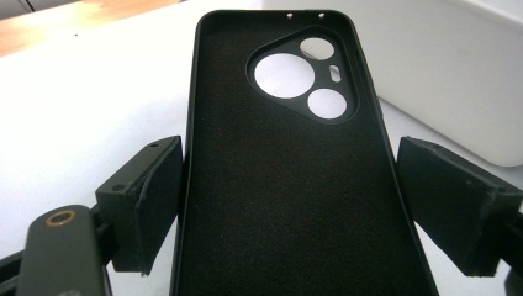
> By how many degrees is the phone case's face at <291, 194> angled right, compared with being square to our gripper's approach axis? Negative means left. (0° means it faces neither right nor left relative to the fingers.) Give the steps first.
Normal (right, down, forward): (-0.04, -0.46, -0.89)
Fingers: (0.00, -0.30, 0.95)
Result: -3
